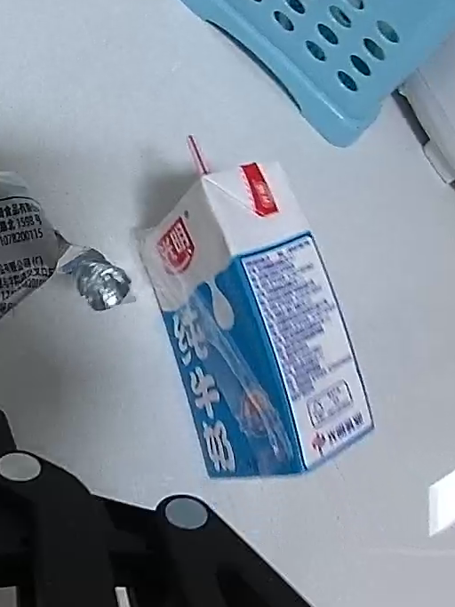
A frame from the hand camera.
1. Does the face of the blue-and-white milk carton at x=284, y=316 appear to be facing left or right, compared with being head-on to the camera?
Right
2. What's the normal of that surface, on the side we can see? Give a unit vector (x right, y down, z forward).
[0.51, -0.29, -0.81]
